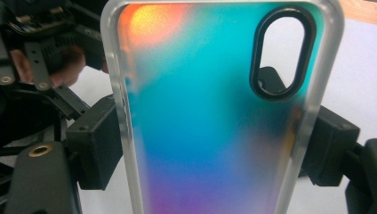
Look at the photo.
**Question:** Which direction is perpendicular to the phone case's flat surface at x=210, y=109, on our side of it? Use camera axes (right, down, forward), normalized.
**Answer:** x=-0.04, y=0.36, z=-0.93

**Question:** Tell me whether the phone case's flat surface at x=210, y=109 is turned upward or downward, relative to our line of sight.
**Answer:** Downward.

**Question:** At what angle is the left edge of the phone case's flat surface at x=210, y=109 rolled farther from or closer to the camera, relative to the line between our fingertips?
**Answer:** Farther from the camera by 3 degrees.

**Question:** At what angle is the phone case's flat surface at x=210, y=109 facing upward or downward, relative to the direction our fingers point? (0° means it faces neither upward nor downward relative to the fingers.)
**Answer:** Downward by 3 degrees.

